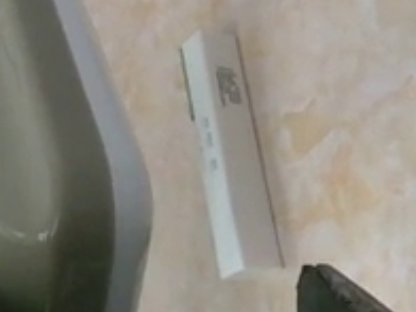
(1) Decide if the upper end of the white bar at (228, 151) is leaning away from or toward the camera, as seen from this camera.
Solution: away
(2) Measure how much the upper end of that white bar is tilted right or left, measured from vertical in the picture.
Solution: 12° left
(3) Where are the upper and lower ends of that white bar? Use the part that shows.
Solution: (203, 30) and (253, 273)
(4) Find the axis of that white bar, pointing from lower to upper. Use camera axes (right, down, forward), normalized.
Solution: x=-0.18, y=-0.92, z=0.33
